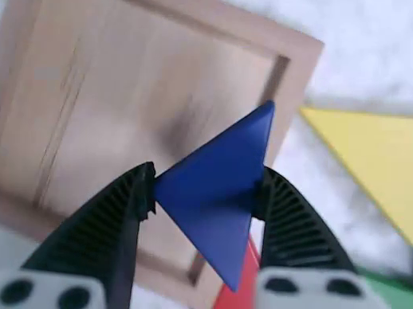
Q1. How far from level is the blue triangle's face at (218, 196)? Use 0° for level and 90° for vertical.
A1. 2 deg

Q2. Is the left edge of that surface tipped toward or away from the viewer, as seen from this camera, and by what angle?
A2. 5 deg away

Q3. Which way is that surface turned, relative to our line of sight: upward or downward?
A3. down

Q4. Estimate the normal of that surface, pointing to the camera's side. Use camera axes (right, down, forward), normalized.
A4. [-0.10, 0.31, -0.95]

